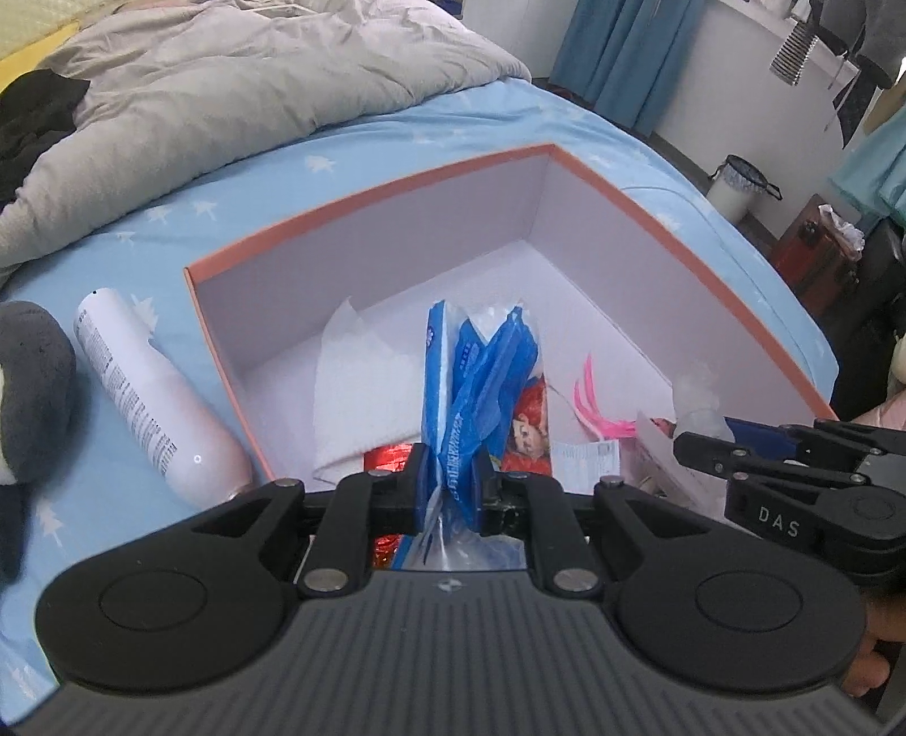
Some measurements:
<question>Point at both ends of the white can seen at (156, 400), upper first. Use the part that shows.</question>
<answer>(90, 293) and (235, 499)</answer>
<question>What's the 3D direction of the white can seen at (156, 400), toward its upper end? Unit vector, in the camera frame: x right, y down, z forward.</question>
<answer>[-0.78, -0.60, 0.18]</answer>
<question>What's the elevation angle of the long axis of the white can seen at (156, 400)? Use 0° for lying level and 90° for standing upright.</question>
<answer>0 degrees</answer>
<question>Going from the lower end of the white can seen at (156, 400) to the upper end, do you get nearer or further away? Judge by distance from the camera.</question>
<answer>Further away</answer>
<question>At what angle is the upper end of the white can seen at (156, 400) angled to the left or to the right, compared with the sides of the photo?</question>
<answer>Left by 35 degrees</answer>
